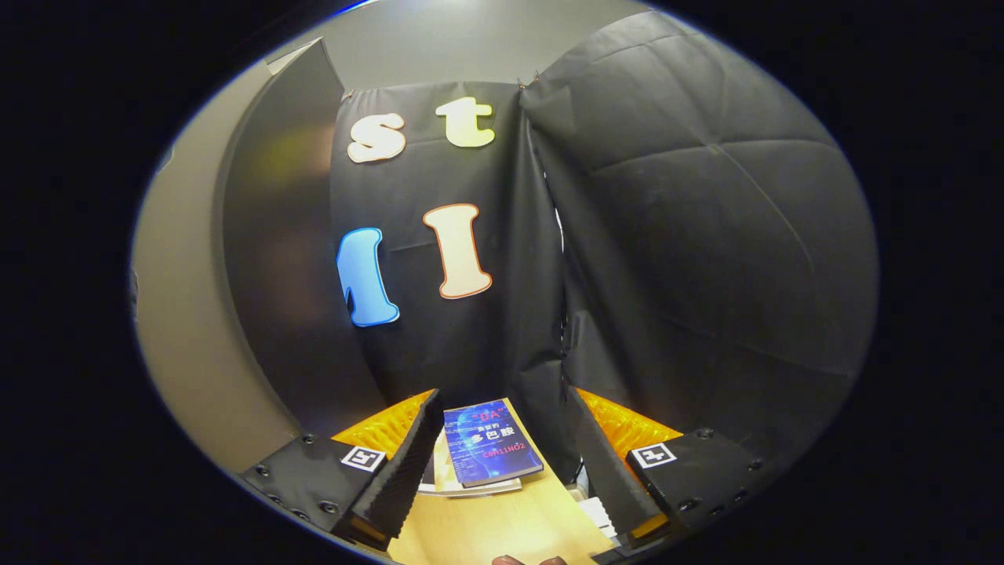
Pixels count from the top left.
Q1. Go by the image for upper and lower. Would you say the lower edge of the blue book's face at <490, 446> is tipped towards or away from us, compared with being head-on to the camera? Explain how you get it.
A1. Normal (right, down, forward): [-0.16, -0.96, -0.22]
Result: Towards

